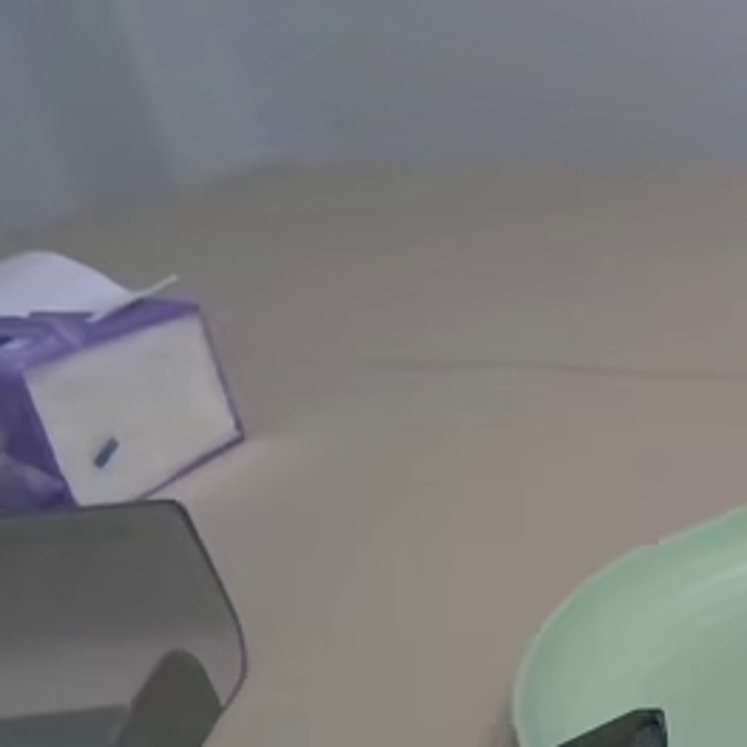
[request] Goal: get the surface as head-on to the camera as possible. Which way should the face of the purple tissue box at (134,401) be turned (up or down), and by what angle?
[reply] Turn it down by 2 degrees.
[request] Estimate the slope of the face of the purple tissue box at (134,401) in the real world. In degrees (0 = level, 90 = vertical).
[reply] 89 degrees.
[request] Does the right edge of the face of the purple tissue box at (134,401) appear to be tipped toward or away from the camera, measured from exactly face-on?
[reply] Away.
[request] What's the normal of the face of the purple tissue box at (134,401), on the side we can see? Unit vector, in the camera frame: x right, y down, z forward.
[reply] [0.81, -0.02, -0.58]
